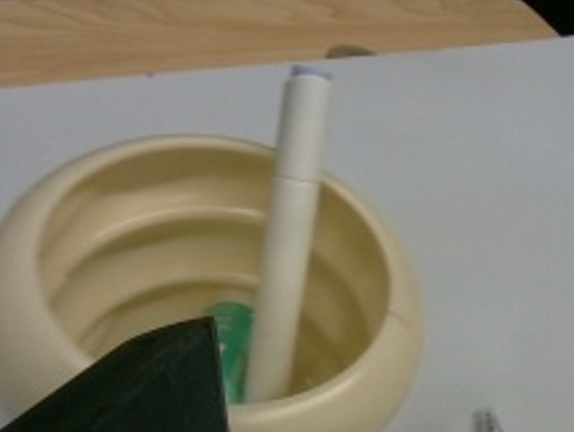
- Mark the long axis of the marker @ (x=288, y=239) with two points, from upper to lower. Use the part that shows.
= (x=313, y=69) and (x=265, y=402)
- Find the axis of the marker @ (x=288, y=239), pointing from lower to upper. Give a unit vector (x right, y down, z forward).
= [0.16, -0.97, -0.18]
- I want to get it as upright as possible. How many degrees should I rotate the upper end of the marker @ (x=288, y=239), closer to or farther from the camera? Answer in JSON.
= {"turn": "closer", "degrees": 35}
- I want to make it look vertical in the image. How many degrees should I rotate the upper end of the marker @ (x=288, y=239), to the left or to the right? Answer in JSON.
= {"turn": "left", "degrees": 8}
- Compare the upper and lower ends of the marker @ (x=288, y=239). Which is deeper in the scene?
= The lower end
